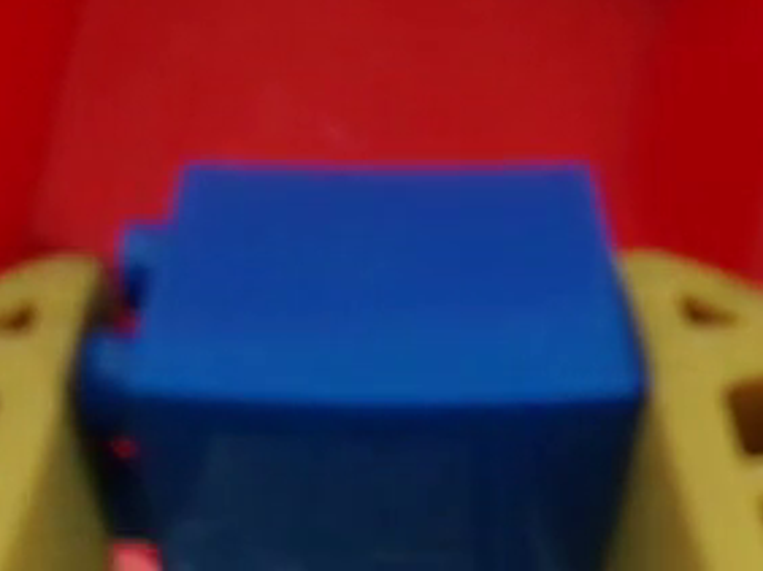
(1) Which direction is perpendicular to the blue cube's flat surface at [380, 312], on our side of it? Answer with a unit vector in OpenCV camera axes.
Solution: x=0.01, y=-0.76, z=-0.65
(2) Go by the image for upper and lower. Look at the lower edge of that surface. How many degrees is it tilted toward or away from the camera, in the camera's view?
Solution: 48 degrees toward
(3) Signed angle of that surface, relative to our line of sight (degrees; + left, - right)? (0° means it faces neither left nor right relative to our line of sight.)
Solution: -1
